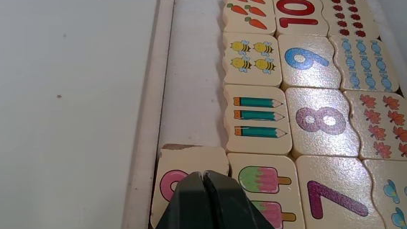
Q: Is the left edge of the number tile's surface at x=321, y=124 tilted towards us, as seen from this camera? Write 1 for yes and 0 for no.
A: 1
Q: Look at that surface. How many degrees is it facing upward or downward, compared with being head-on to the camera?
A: 37° upward
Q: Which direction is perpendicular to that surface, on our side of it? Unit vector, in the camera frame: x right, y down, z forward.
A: (0.08, -0.59, -0.80)
